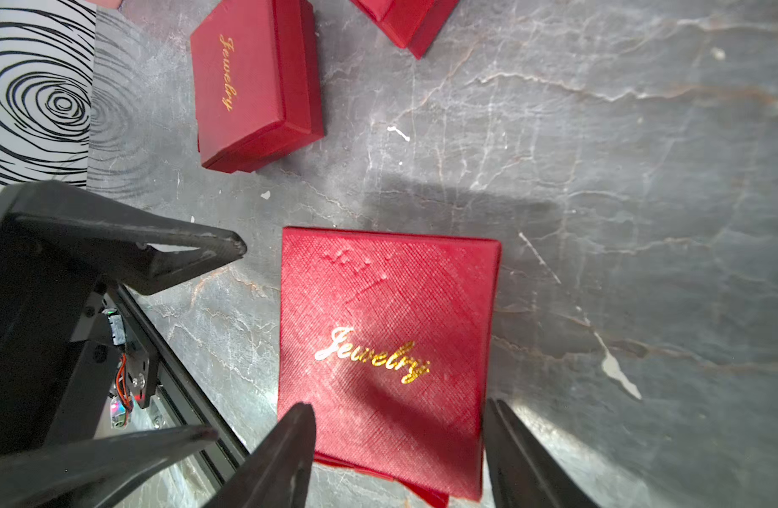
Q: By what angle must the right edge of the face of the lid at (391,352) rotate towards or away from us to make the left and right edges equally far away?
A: turn it 20 degrees away from us
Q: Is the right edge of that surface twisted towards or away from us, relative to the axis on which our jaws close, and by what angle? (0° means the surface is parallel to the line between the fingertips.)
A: 17 degrees towards
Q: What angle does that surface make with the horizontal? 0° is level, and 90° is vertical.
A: 14 degrees
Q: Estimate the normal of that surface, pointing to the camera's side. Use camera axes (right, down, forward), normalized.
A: [-0.33, 0.03, -0.94]
